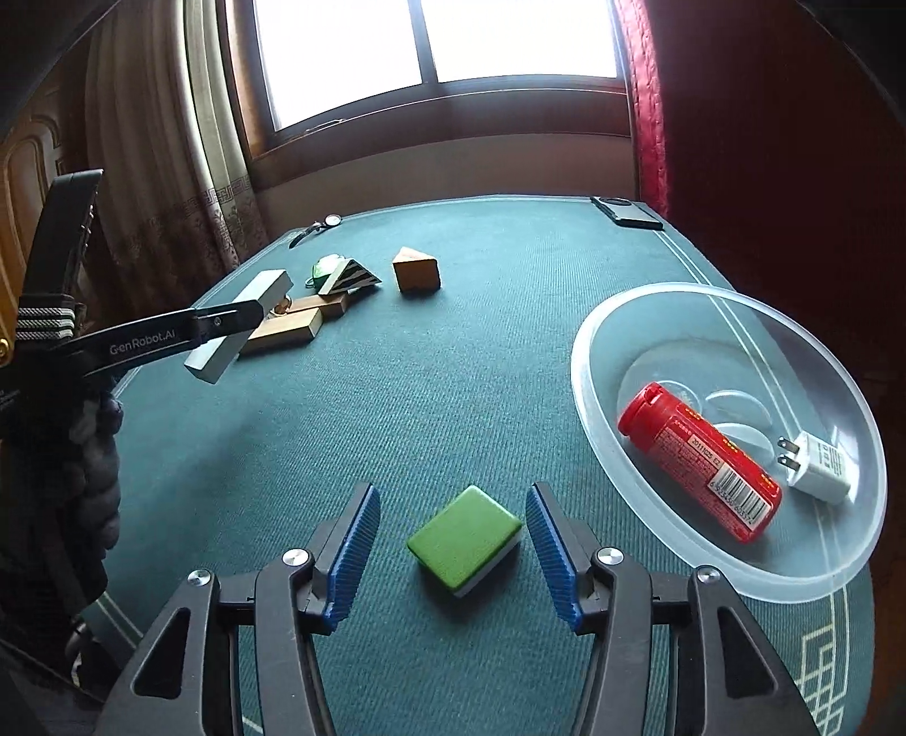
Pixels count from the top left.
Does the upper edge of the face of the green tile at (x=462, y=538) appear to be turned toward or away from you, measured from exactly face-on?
away
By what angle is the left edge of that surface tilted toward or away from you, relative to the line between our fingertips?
away by 7°
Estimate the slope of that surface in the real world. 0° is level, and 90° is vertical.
4°
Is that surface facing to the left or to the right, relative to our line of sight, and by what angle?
left by 6°
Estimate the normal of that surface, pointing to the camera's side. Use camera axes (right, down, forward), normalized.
x=-0.13, y=-0.72, z=-0.69
